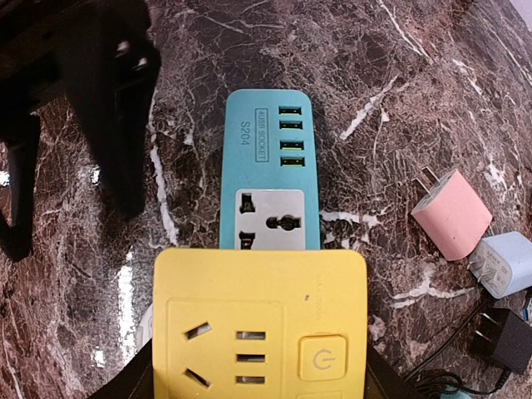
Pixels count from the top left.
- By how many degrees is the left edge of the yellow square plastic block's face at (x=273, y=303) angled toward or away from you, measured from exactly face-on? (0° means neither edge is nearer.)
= Toward by 2 degrees
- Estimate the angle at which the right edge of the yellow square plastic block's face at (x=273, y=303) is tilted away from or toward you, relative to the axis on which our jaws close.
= 0 degrees
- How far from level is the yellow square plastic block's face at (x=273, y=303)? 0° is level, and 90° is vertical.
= 2 degrees
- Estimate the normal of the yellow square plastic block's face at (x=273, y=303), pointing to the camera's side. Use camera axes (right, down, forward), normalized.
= (0.01, -0.28, -0.96)
